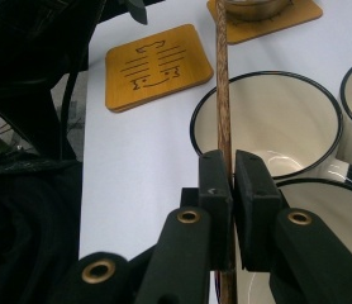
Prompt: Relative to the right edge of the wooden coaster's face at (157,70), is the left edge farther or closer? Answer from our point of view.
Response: Farther

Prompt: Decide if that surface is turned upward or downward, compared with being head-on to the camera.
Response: Up

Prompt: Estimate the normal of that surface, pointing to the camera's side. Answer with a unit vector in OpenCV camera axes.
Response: (-0.28, -0.57, -0.77)

